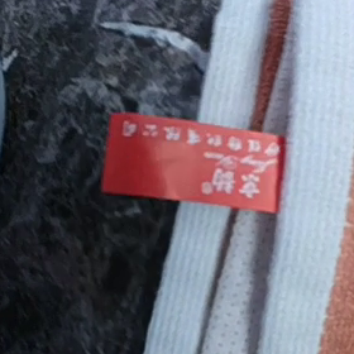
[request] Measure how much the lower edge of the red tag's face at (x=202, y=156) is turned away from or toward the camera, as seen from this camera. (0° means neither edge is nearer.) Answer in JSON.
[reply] {"direction": "toward", "degrees": 4}
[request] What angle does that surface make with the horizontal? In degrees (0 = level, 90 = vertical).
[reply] 24°
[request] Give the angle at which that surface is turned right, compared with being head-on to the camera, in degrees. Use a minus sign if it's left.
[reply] 5
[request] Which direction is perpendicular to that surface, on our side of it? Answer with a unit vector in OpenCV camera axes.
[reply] (0.02, -0.02, -1.00)
